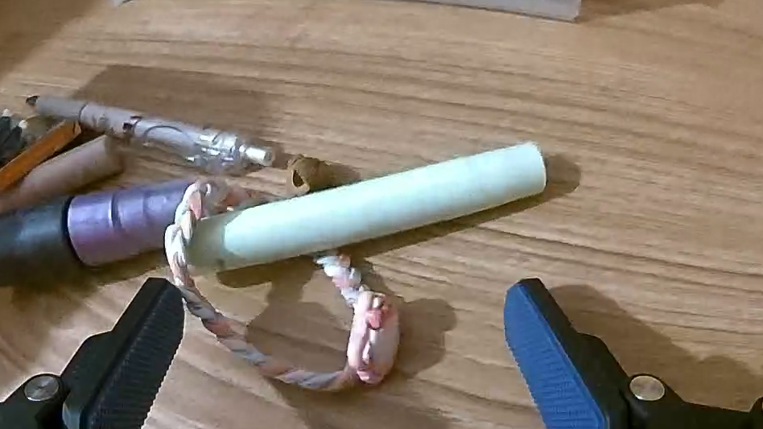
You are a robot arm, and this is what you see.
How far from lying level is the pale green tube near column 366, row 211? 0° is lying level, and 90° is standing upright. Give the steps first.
Ends: left column 185, row 252; right column 545, row 165
Axis, right to left (right, down, forward): (-0.97, 0.24, -0.08)
Up: (-0.11, -0.53, -0.84)
Result: 3°.
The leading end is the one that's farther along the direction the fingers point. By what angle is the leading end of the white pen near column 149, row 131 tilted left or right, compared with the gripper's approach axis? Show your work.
Ends: left column 27, row 96; right column 273, row 165
Axis, right to left (right, down, forward): (-0.94, -0.26, 0.23)
Fingers: (-0.08, -0.36, 0.93)
Result: 67° left.
